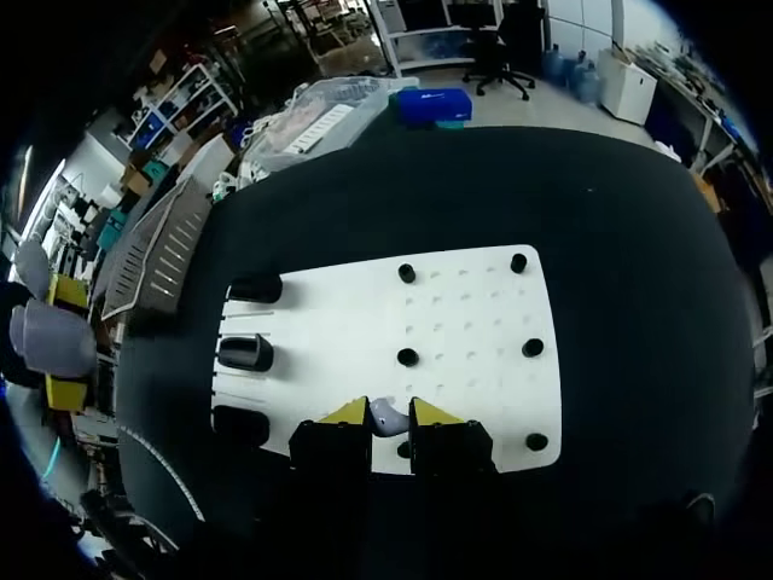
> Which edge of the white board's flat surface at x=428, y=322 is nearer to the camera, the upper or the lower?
Lower.
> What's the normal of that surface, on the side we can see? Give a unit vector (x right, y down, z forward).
x=-0.27, y=-0.39, z=-0.88
